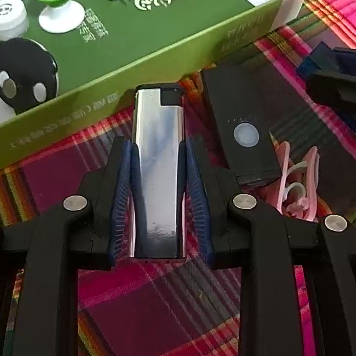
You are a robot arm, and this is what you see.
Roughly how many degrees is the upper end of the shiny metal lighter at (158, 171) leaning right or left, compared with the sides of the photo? Right by 2°
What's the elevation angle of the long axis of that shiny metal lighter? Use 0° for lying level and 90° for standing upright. 2°
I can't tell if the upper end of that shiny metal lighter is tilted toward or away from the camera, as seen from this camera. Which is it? Away from the camera
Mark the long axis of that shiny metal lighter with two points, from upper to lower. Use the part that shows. (161, 83) and (155, 259)
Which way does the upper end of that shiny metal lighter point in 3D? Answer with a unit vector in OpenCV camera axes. (0.00, -0.96, 0.27)
